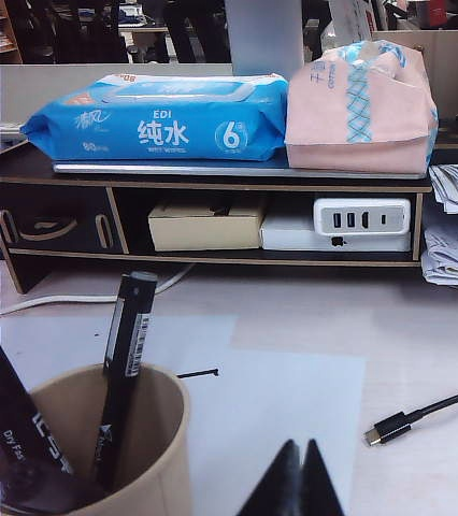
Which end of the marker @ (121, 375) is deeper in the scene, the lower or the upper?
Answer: lower
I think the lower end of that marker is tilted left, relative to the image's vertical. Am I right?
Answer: yes
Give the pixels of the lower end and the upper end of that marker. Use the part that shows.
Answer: (101, 490) and (140, 271)
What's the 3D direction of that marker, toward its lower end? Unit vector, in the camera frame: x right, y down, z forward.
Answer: (-0.17, 0.98, 0.09)
